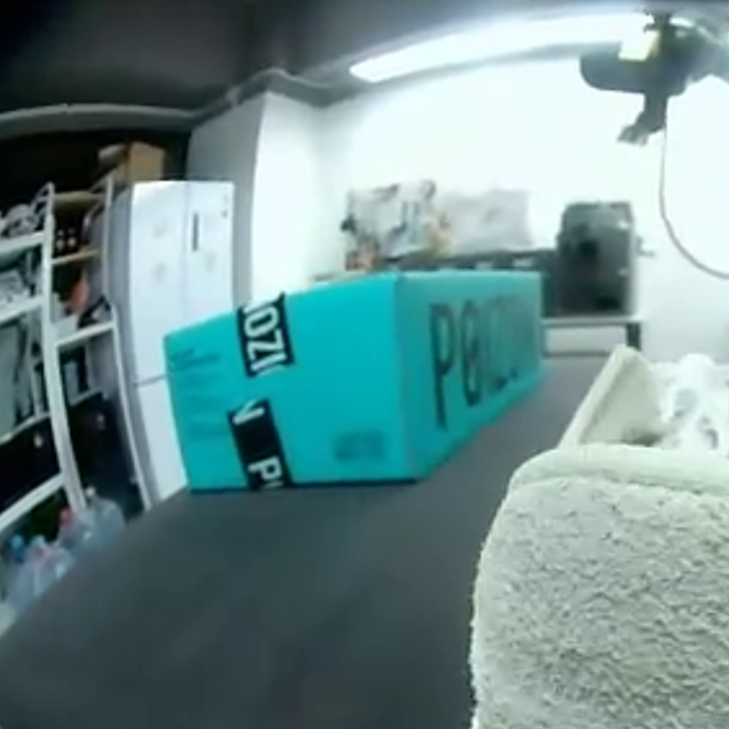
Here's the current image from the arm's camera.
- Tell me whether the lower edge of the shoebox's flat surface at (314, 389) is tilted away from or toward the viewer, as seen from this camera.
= Away.
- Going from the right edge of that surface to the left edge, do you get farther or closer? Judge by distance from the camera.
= Farther.
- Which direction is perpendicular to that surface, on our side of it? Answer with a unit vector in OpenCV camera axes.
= (-0.50, 0.17, -0.85)
